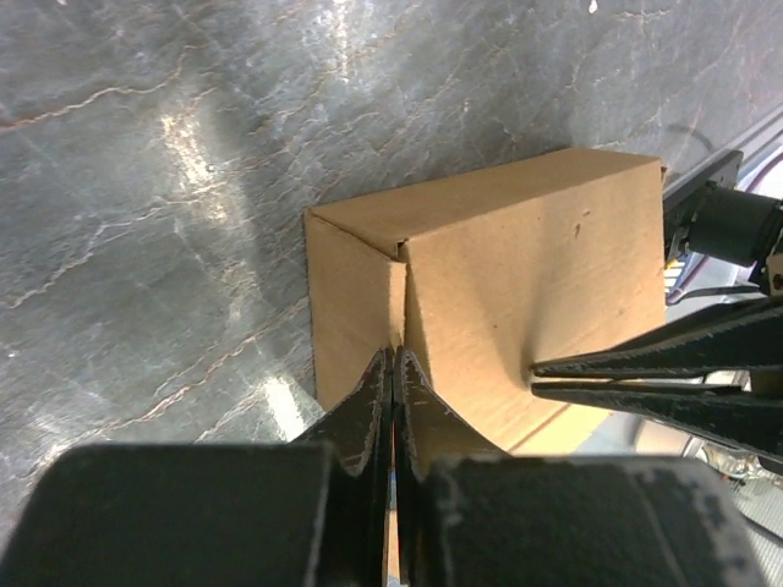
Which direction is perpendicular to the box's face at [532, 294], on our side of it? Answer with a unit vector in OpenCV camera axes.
x=0.62, y=0.14, z=-0.77
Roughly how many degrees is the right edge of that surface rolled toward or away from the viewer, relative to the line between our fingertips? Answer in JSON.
{"direction": "away", "degrees": 39}
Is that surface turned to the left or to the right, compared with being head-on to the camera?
right
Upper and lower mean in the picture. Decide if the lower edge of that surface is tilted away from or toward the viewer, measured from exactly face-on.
away
